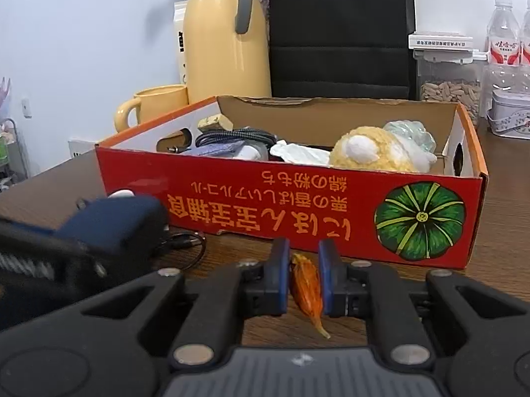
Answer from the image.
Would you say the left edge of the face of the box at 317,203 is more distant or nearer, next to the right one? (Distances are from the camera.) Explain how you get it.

Normal (right, down, forward): [-0.41, 0.47, -0.78]
Result: More distant.

